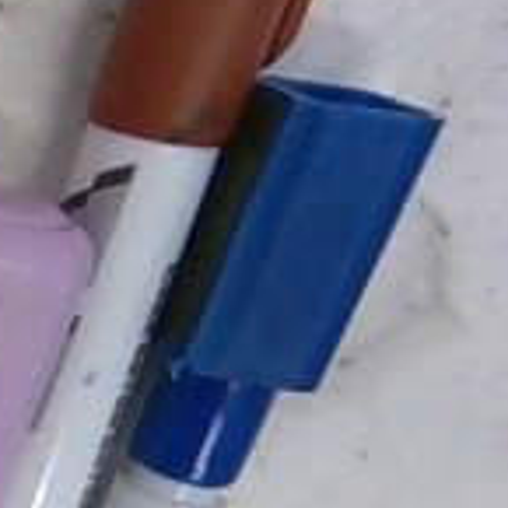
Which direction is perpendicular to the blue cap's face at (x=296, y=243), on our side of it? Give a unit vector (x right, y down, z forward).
[0.38, 0.27, -0.89]
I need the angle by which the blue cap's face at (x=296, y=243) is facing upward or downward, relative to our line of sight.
Down by 17 degrees.
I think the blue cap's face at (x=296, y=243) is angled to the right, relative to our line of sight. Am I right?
Yes.
